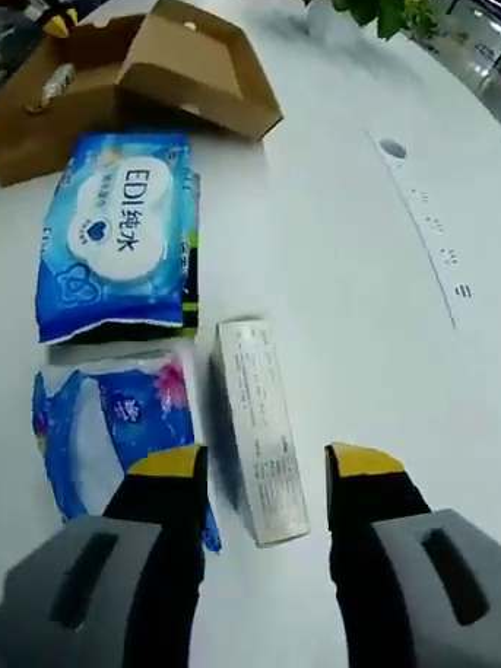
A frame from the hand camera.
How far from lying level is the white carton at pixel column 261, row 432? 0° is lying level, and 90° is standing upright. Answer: 0 degrees
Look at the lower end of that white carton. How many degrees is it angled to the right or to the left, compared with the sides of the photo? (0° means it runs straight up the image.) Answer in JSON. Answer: {"direction": "right", "degrees": 12}
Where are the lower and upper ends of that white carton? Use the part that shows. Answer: column 286, row 541 and column 238, row 320
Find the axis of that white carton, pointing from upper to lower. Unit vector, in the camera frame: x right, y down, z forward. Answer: x=0.19, y=0.95, z=-0.25
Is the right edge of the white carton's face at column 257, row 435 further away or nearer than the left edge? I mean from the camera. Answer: Further away
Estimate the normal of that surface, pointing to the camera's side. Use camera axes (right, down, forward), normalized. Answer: x=0.21, y=-0.29, z=-0.93
